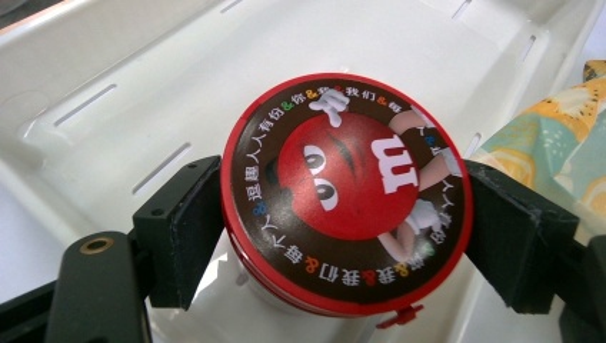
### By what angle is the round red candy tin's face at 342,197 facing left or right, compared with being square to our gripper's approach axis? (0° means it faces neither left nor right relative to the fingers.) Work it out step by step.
Normal (right, down, forward): (0.13, -0.38, -0.92)
Fingers: (0.00, -0.30, 0.95)
Result: Right by 9°

